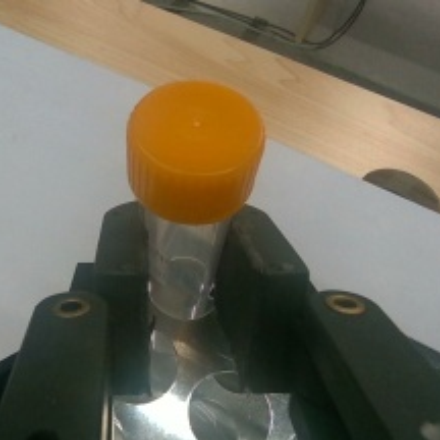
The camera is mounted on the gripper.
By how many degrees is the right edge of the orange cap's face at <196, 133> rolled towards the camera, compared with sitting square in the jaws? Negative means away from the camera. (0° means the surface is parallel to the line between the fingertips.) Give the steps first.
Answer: Normal (right, down, forward): [0.17, -0.53, -0.83]
Line between the fingertips: [0.99, 0.01, 0.16]
Result: -2
